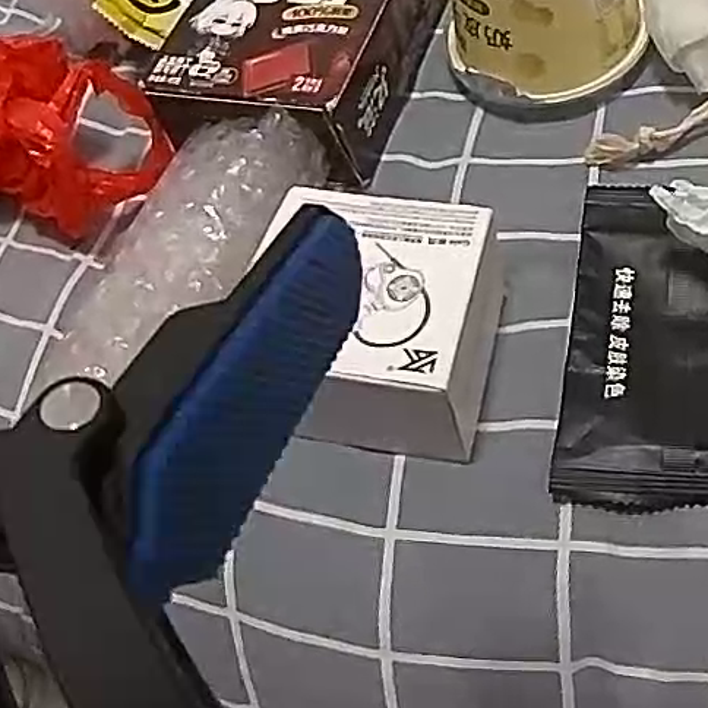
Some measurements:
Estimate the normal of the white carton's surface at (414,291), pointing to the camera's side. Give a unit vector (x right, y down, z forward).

[-0.23, -0.60, -0.77]

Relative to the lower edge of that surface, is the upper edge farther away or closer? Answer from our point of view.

Farther away.

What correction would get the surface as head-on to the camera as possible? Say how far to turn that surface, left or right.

Turn it 13 deg right.

